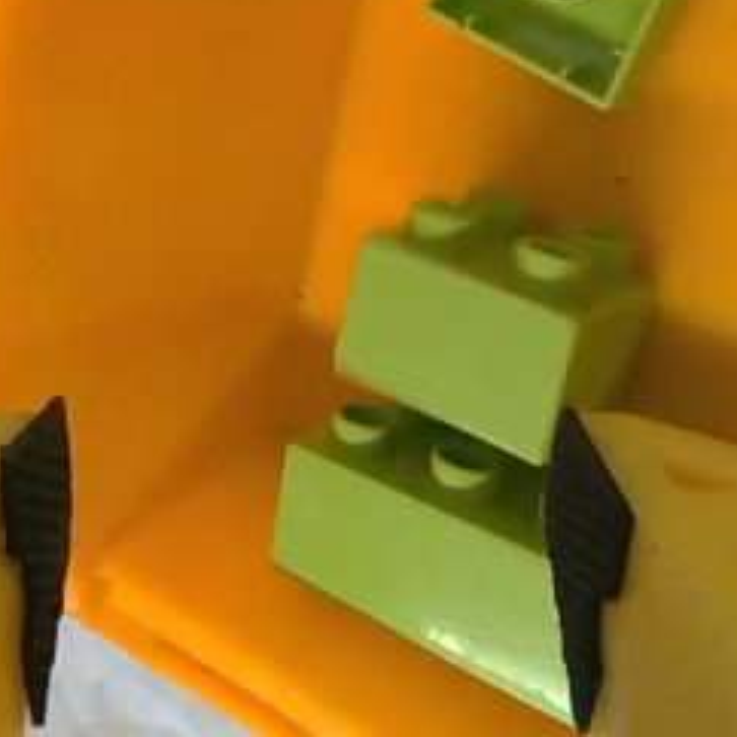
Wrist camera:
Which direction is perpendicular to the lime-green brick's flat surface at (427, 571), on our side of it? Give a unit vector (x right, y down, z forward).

x=-0.50, y=0.22, z=-0.84

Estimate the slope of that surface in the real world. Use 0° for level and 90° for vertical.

2 degrees

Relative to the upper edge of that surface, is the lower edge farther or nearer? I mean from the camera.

farther

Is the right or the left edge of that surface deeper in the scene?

left

